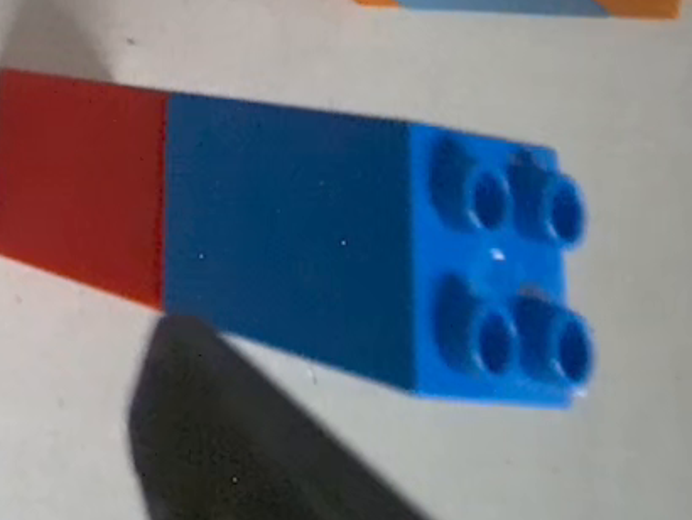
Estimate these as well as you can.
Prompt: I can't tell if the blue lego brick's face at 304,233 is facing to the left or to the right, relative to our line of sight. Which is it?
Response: to the left

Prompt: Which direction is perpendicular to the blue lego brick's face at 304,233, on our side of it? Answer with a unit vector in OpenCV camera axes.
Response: x=-0.55, y=0.00, z=-0.83

